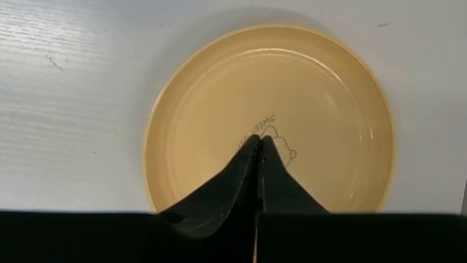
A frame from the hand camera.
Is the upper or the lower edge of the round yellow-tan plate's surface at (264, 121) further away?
lower
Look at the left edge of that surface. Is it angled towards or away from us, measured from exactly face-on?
towards
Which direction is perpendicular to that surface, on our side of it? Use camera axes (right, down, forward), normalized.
(0.15, 0.18, -0.97)
